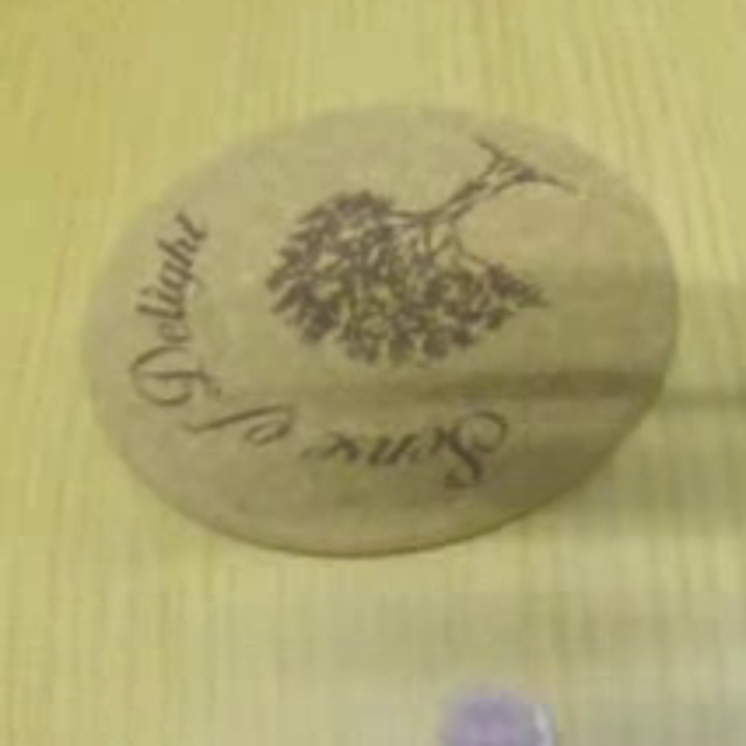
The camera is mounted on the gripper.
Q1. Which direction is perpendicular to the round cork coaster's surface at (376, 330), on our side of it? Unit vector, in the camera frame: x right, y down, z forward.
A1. x=-0.12, y=-0.56, z=-0.82

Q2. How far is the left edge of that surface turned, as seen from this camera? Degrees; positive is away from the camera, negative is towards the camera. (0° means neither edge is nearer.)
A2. 8

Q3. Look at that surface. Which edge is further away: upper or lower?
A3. The upper edge

